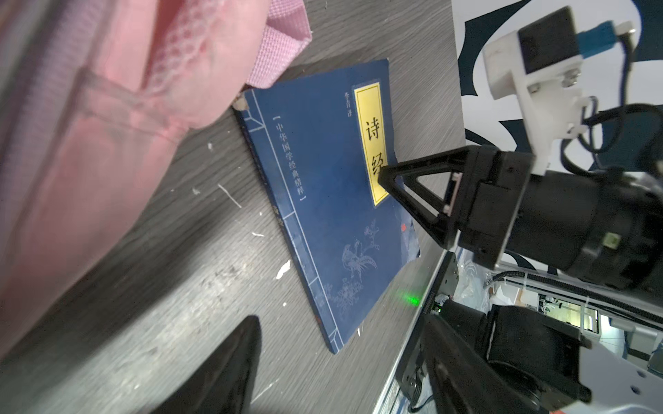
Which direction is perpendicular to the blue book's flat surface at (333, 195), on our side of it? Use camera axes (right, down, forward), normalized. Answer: [0.68, 0.14, -0.72]
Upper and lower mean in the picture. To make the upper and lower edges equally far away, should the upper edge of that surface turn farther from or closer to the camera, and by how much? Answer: Turn it 8° farther from the camera
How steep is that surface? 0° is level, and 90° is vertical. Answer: 3°
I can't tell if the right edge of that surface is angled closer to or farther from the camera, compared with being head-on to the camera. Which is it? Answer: Farther
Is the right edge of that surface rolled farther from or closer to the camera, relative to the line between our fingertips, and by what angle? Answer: 44° farther
